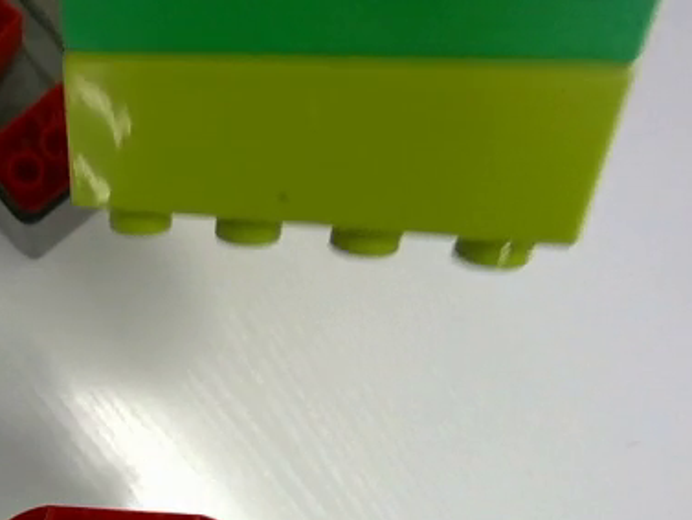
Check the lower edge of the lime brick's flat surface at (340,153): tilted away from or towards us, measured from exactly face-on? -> Away from us.
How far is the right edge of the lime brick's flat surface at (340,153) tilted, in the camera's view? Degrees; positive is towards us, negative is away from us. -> 1
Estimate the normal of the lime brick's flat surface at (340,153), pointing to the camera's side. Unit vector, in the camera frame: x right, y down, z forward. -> (0.00, 0.32, -0.95)
